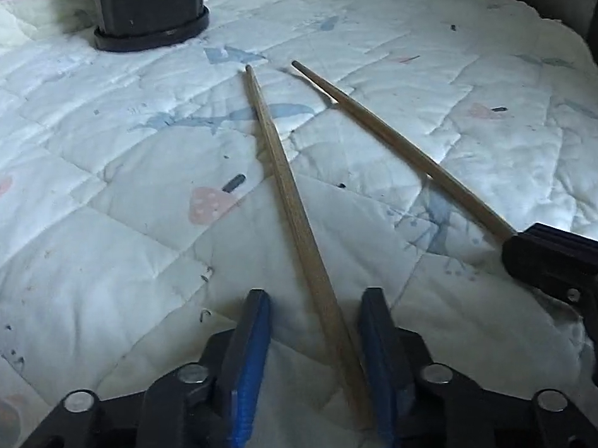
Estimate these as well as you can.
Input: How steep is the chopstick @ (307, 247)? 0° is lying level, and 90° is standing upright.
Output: 0°.
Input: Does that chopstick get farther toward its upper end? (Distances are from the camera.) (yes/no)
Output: Yes.
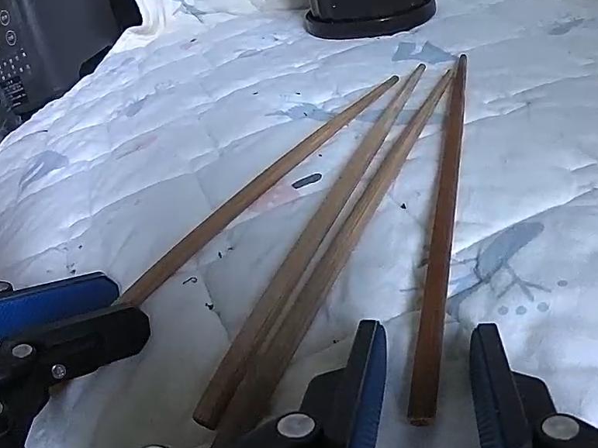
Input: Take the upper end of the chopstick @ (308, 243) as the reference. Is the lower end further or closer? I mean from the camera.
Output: Closer.
